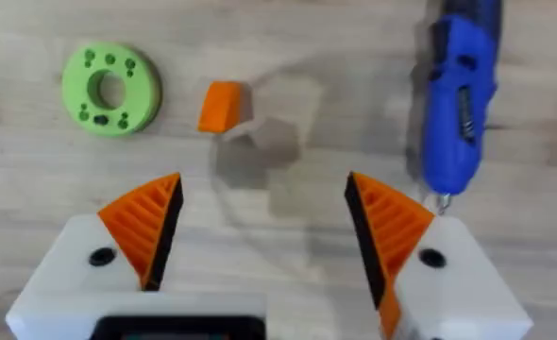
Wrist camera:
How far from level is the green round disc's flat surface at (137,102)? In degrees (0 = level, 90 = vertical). 0 degrees.
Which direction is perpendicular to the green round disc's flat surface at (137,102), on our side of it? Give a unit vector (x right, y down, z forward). (-0.01, 0.21, -0.98)
